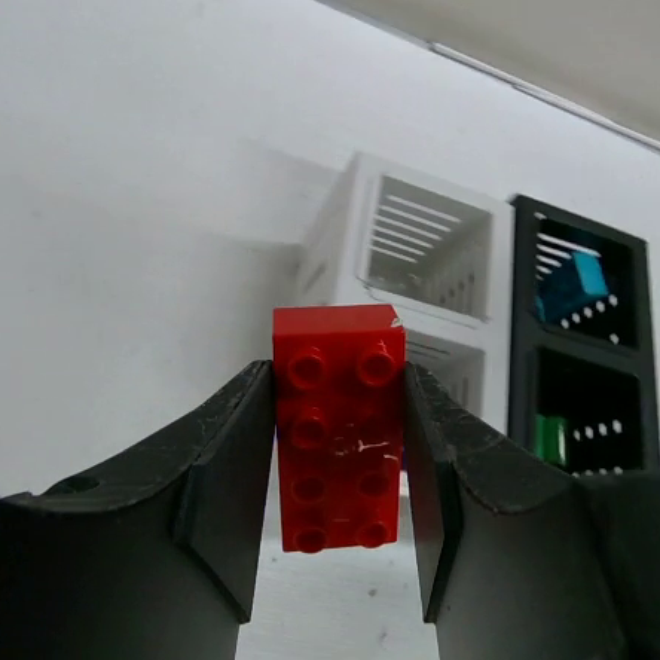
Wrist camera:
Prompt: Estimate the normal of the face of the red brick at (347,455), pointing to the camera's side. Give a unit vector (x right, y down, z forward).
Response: (-0.01, 0.33, -0.94)

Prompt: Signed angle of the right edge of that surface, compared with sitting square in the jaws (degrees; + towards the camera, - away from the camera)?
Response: -2

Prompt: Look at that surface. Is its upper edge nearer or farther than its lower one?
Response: nearer

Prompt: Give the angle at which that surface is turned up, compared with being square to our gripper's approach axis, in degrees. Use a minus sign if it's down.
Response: 33

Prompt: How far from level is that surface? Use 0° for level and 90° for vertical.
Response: 42°

